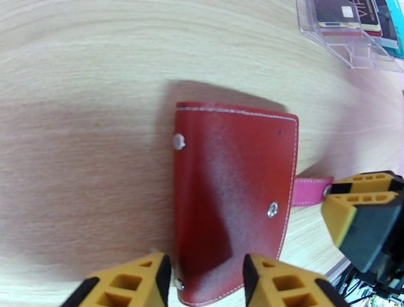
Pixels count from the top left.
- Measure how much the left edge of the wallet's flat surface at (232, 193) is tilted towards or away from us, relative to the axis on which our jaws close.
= 29 degrees towards us
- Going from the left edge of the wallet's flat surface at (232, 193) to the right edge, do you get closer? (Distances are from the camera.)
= no
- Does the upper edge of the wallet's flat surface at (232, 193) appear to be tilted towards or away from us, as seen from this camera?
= towards us
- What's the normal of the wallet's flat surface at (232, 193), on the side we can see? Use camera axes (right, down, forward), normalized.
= x=0.49, y=0.13, z=-0.86
